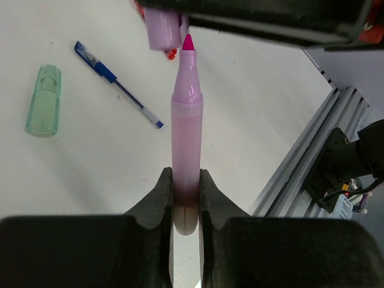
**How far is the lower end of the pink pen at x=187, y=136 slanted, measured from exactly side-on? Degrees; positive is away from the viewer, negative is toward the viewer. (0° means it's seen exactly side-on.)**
25

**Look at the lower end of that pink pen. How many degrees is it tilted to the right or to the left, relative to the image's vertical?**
0 degrees

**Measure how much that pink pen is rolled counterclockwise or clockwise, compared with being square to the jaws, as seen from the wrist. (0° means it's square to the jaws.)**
0 degrees

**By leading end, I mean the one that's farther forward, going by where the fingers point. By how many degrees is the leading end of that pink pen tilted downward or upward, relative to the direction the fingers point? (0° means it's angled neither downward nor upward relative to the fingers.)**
64 degrees up

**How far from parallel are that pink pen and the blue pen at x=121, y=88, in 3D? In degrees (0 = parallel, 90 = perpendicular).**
47 degrees

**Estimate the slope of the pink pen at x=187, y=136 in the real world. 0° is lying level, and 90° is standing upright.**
41 degrees

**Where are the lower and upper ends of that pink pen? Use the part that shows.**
x=186, y=234 and x=187, y=34

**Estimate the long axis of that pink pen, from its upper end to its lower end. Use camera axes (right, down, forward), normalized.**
(-0.01, 0.92, 0.40)

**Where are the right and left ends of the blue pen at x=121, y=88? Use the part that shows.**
x=161, y=126 and x=75, y=44

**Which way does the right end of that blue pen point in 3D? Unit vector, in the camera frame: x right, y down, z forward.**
(0.71, 0.69, 0.15)

